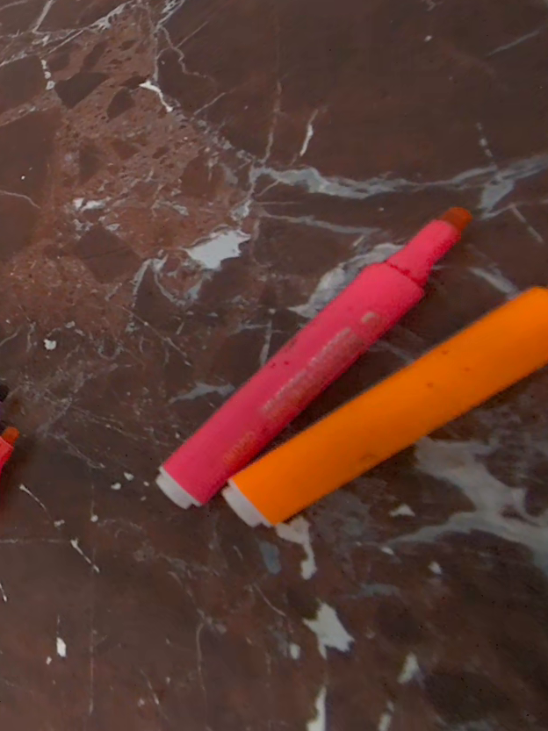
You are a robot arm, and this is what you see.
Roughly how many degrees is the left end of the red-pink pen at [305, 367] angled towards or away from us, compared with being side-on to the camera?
7° towards
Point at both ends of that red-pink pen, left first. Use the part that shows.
[169, 498] and [468, 212]
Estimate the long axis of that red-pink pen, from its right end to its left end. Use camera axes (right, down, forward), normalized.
x=-0.65, y=0.75, z=-0.10
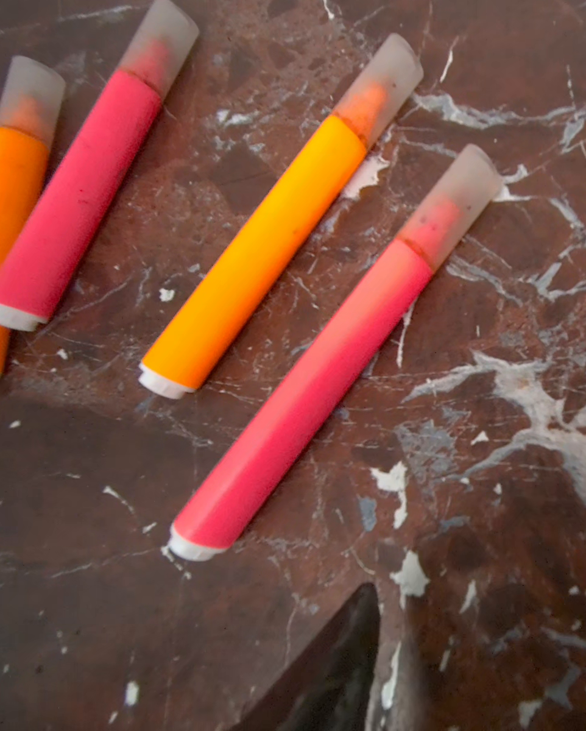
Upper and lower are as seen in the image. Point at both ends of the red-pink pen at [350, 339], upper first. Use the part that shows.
[488, 158] and [182, 558]
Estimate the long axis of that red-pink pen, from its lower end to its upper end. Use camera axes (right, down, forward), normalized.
x=0.59, y=-0.79, z=-0.16
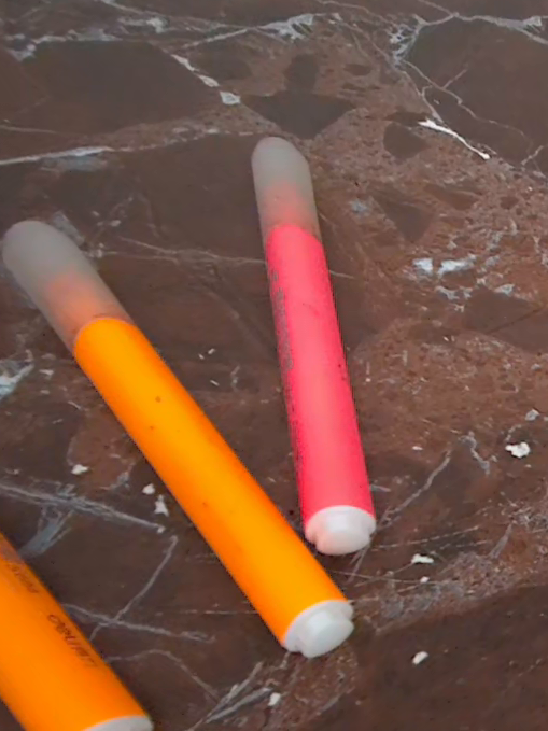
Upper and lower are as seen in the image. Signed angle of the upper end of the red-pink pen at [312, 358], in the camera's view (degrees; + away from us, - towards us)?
45
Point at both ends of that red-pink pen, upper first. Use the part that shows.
[275, 137] and [346, 554]
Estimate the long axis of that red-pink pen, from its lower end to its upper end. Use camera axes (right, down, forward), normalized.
x=-0.06, y=-0.74, z=0.67
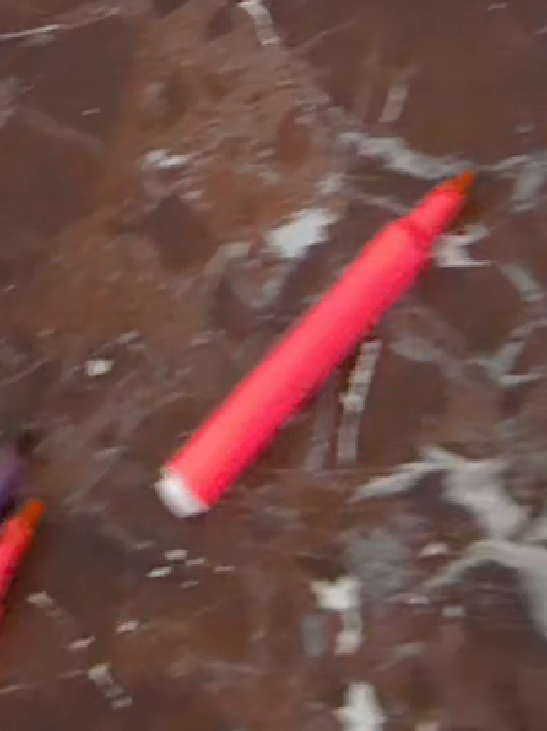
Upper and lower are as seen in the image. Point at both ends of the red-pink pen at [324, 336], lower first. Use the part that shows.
[169, 509] and [469, 175]
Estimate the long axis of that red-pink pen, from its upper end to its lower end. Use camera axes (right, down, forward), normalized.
x=-0.73, y=0.69, z=0.01
